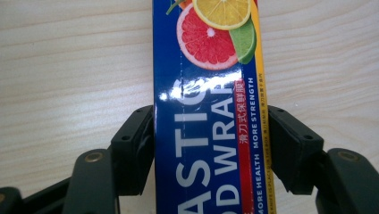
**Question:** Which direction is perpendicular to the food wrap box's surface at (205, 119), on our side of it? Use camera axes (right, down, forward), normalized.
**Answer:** x=0.02, y=-0.17, z=-0.99

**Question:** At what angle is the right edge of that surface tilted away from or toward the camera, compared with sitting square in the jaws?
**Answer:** 1° away

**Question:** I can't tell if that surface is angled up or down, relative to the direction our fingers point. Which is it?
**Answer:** Up

